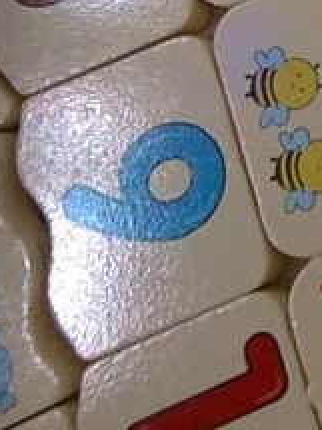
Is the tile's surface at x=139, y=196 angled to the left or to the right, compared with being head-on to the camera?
Left

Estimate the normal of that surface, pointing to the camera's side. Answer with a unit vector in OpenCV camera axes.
[-0.49, 0.07, -0.87]

